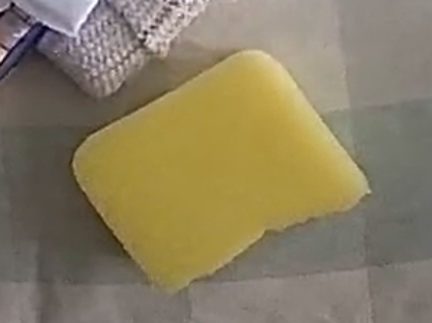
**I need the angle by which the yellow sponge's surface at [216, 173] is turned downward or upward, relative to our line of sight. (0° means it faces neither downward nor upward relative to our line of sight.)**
down by 7°

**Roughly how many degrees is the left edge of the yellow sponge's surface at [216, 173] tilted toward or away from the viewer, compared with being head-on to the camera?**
away by 3°

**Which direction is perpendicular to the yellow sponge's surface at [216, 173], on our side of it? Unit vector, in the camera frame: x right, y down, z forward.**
x=-0.05, y=0.10, z=-0.99

